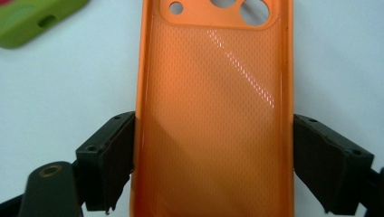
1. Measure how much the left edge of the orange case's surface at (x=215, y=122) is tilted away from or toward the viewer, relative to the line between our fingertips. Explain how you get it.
Normal (right, down, forward): (0.02, -0.14, -0.99)
Line between the fingertips: (1.00, 0.01, 0.01)
Result: Toward by 1 degree
